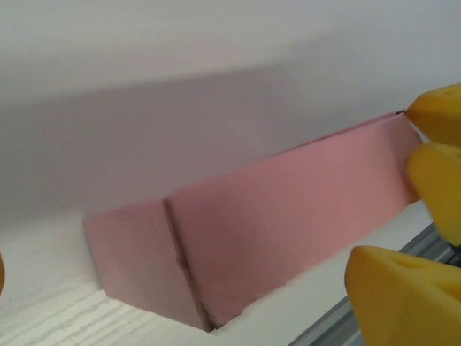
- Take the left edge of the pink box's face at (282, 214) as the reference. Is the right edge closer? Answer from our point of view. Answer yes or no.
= no
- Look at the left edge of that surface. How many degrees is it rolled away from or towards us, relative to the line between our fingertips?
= 28 degrees towards
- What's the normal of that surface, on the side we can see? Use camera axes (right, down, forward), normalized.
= x=0.58, y=-0.14, z=-0.80
